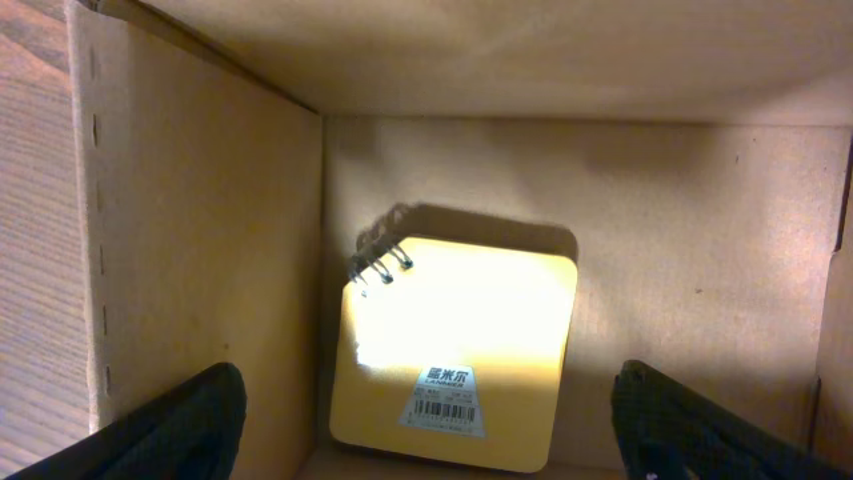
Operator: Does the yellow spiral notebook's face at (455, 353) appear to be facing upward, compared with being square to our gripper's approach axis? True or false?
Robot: true
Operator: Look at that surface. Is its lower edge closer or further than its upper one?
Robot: further
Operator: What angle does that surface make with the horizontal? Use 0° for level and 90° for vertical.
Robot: 0°
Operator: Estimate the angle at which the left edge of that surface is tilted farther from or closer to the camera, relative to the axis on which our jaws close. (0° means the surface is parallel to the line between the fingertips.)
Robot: farther by 5°
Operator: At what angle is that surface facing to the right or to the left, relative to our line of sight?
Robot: left by 2°
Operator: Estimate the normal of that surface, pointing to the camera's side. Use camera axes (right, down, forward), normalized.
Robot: x=-0.09, y=0.10, z=-0.99
